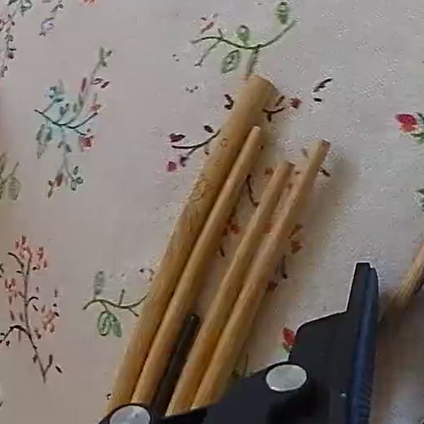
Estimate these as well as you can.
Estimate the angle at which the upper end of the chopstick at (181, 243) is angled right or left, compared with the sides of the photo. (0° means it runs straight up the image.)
right by 24°
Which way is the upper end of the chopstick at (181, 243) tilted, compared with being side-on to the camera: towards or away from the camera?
towards
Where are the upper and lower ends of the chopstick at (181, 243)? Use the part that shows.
(262, 78) and (114, 412)
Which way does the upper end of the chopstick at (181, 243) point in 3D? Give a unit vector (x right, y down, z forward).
x=0.43, y=-0.89, z=-0.17
